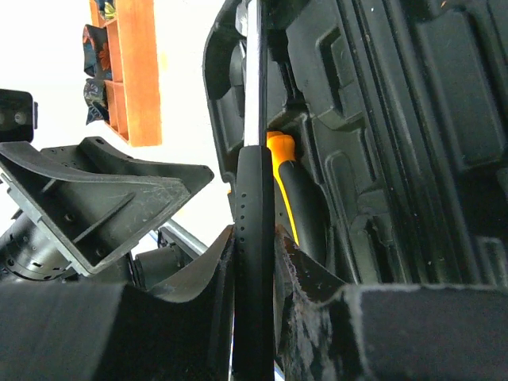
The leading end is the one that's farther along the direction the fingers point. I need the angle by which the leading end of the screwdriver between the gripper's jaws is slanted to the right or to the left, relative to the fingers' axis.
0°
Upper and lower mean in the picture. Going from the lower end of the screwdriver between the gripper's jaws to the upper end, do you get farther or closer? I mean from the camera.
farther
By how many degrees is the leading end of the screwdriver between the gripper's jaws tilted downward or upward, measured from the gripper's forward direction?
up by 20°
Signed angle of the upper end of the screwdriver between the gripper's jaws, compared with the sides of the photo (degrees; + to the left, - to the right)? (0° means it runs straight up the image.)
-1
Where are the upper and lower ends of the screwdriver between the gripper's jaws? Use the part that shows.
(x=256, y=0) and (x=253, y=380)
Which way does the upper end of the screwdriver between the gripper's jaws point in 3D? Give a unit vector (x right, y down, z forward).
x=0.01, y=-0.94, z=0.35
